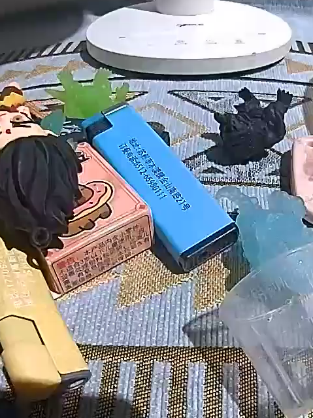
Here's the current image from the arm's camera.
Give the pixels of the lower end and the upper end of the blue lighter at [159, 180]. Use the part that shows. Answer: [217, 256] and [101, 106]
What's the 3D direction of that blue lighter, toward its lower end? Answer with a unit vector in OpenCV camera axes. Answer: x=0.51, y=0.70, z=-0.50
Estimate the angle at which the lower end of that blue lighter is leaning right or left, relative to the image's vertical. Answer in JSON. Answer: {"direction": "right", "degrees": 38}
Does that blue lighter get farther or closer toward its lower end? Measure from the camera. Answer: closer
